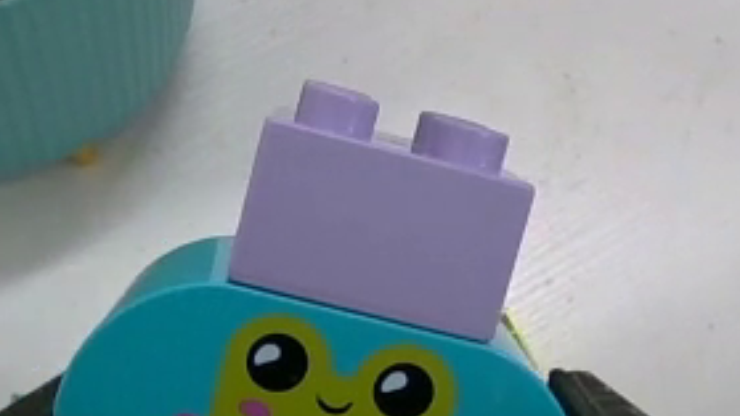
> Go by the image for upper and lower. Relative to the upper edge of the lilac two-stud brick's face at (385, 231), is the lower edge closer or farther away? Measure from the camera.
farther away
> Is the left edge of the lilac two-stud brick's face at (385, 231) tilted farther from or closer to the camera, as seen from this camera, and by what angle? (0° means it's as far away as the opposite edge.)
3° closer
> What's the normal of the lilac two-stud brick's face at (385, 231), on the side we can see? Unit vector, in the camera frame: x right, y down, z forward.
(0.04, 0.18, -0.98)
